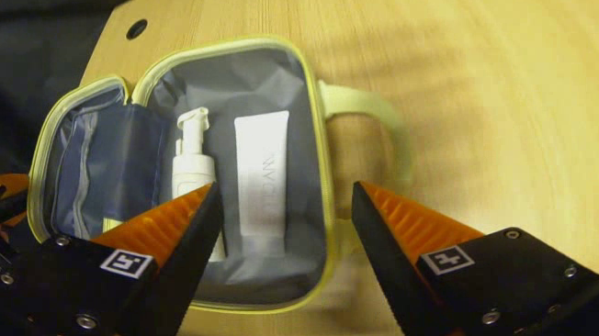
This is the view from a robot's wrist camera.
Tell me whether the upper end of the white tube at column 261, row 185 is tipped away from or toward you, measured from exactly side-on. Away from me
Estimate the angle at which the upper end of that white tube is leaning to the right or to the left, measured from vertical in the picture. To the left by 1°
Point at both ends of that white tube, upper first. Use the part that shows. column 261, row 111 and column 264, row 258
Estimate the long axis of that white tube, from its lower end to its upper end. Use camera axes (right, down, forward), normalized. x=-0.06, y=-0.97, z=0.22
